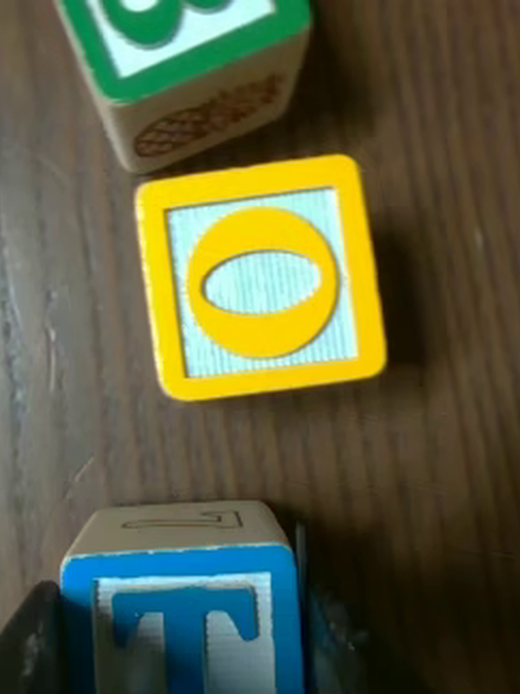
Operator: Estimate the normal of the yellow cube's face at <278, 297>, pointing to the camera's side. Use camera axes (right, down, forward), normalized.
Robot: (0.07, -0.04, -1.00)
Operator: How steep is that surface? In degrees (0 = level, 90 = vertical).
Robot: 2°
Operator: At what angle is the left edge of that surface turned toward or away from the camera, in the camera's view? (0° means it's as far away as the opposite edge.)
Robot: toward by 6°
